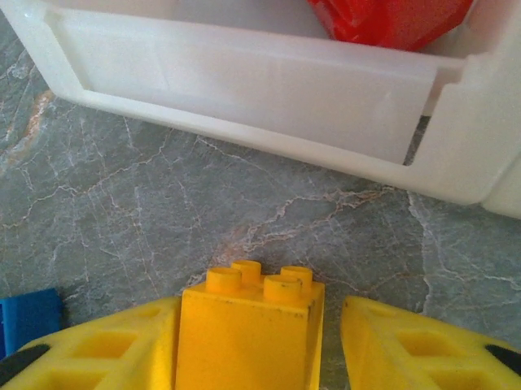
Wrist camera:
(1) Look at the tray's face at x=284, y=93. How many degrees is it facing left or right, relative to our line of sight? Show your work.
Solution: Normal (right, down, forward): [-0.43, 0.57, -0.70]
Result: 23° left
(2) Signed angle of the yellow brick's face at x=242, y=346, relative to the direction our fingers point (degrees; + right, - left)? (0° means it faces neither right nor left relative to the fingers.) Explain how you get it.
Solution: Normal (right, down, forward): [-0.29, -0.08, -0.95]
Fingers: [0.01, -0.44, 0.90]
Result: -19
